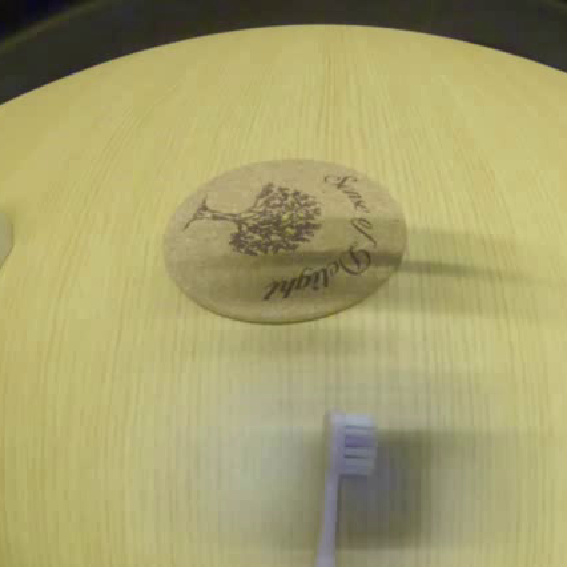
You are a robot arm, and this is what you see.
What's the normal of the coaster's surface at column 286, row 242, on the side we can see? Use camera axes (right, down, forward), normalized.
[-0.09, -0.49, -0.87]
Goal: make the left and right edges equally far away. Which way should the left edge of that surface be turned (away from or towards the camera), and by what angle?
turn it towards the camera by 6 deg
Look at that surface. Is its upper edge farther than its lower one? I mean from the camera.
yep
